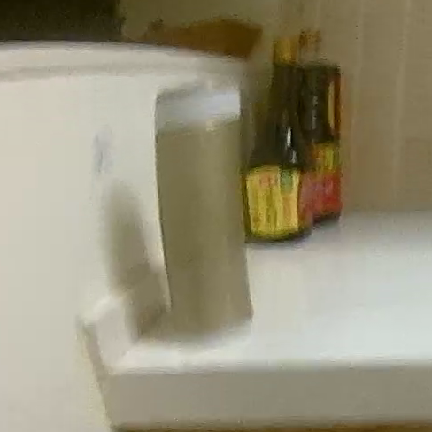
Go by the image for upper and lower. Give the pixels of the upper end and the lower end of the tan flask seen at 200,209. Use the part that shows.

196,85 and 216,333

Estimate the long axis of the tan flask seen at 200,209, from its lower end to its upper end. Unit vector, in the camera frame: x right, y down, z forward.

x=-0.14, y=-0.98, z=-0.14

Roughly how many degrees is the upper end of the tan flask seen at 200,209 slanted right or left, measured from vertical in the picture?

5 degrees left

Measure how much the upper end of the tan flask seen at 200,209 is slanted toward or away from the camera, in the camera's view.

8 degrees toward

